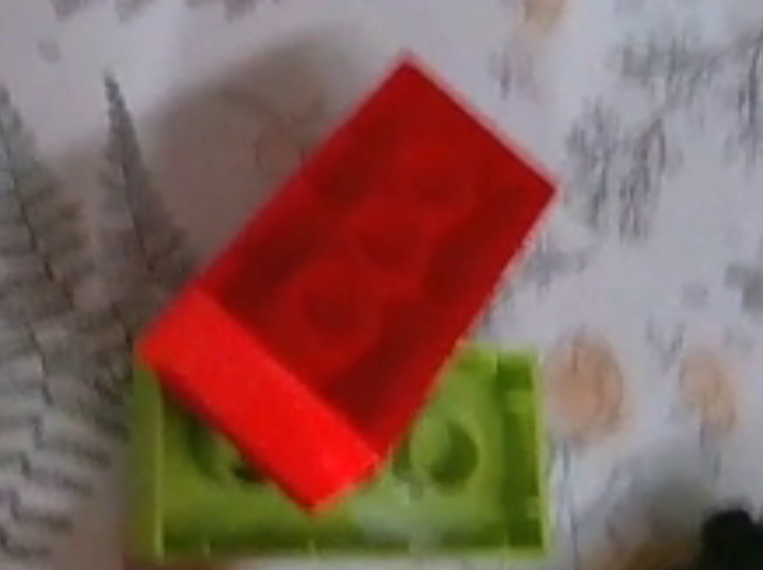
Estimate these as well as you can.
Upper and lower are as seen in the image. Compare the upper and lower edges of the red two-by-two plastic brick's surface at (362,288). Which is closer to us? Lower.
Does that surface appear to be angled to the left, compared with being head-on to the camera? No.
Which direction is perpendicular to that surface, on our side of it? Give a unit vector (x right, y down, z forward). [0.58, -0.42, -0.70]
